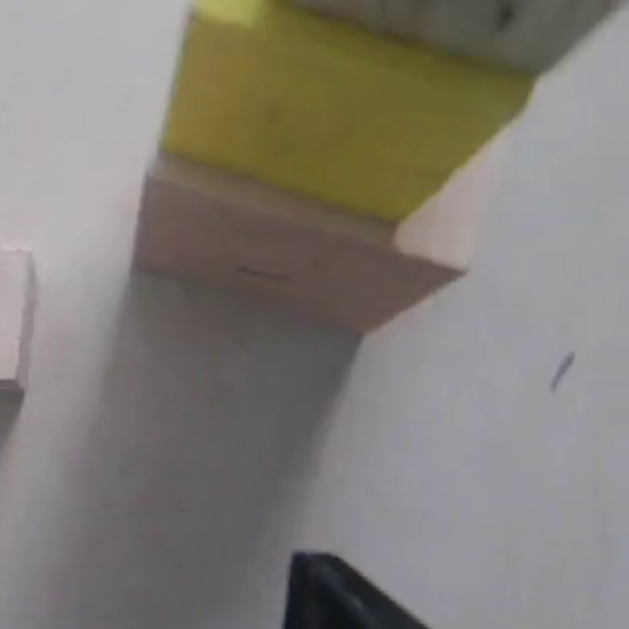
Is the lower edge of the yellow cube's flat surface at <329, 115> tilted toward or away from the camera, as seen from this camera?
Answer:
away
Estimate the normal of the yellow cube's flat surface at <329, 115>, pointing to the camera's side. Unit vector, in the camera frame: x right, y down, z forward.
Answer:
x=-0.27, y=0.92, z=-0.30
